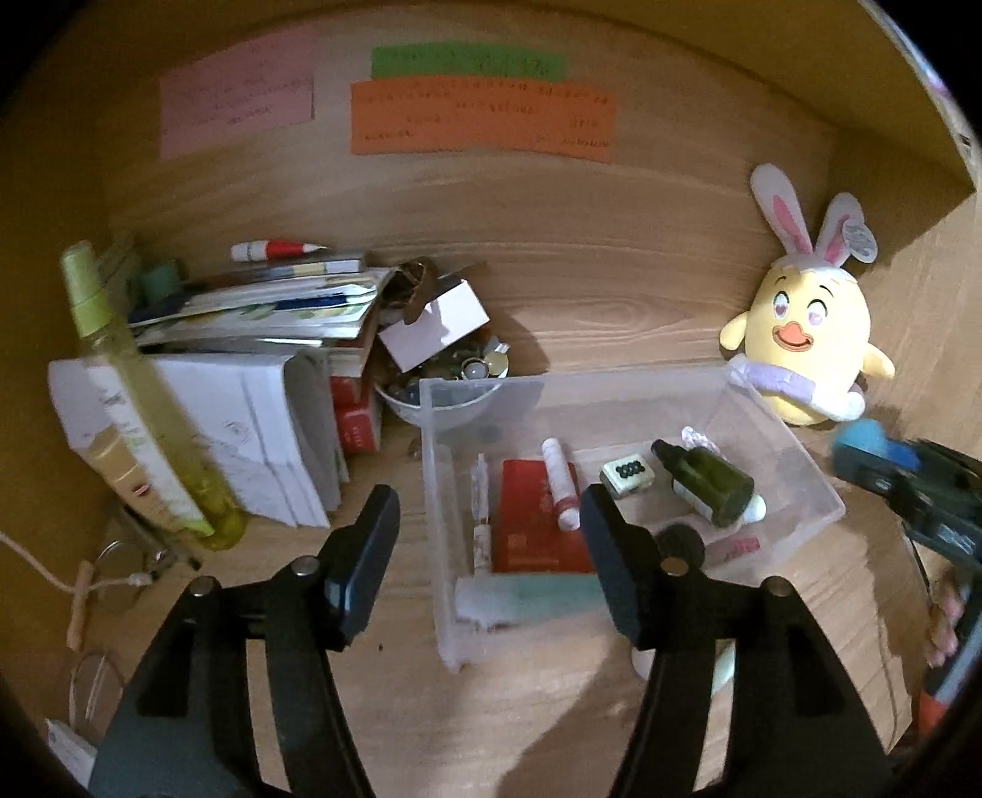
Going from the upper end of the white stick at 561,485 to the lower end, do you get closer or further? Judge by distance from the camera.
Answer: Closer
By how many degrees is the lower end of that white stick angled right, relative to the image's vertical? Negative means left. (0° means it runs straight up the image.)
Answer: 14
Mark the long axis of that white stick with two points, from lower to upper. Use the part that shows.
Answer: 573,531 and 549,438
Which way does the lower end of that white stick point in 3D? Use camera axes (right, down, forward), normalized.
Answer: x=0.04, y=0.53, z=-0.85
